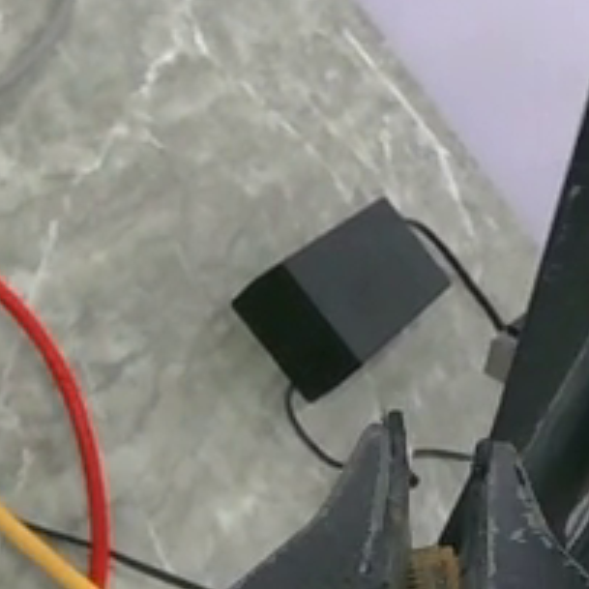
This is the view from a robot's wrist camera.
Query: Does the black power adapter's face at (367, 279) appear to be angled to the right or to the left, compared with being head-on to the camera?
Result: Right.
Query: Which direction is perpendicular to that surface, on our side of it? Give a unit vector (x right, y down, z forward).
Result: [0.63, -0.50, -0.60]
